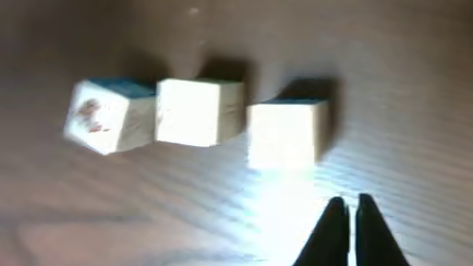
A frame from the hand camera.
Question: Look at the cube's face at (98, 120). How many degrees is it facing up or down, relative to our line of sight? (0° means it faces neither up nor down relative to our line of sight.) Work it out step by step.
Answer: Normal (right, down, forward): x=-0.44, y=0.09, z=-0.89
Result: Down by 4°.

